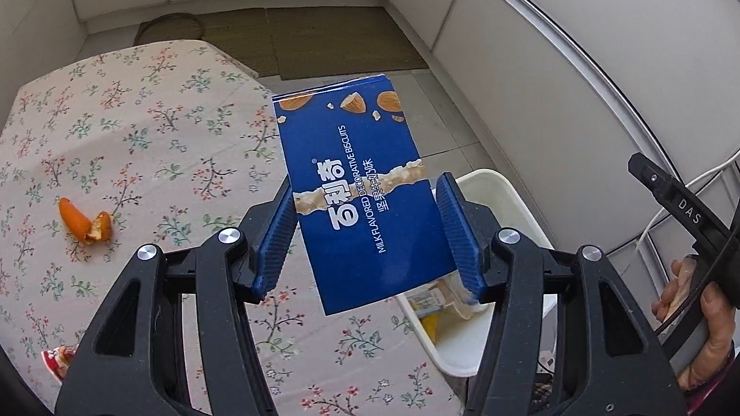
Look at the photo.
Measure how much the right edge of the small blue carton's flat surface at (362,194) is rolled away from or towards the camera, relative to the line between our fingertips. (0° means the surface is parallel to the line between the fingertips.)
away by 5°
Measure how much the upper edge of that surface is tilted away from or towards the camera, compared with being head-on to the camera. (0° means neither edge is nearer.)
away by 7°
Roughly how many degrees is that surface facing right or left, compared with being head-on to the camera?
right by 5°
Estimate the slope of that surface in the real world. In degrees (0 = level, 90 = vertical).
20°
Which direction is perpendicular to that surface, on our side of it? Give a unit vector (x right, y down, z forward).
x=0.10, y=-0.08, z=-0.99
